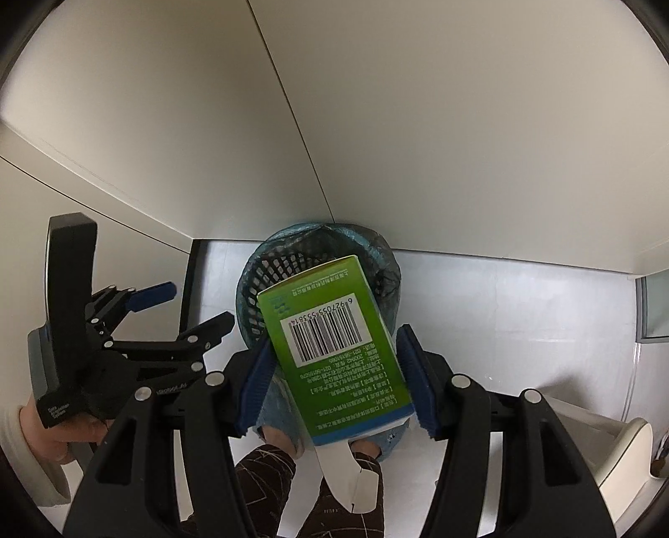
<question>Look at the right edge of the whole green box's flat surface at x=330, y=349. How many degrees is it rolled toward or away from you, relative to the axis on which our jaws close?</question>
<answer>3 degrees toward</answer>
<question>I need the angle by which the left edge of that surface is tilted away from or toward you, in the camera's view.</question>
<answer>5 degrees away</answer>
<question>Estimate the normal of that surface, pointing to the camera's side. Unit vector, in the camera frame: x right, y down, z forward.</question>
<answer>(-0.08, -0.22, -0.97)</answer>
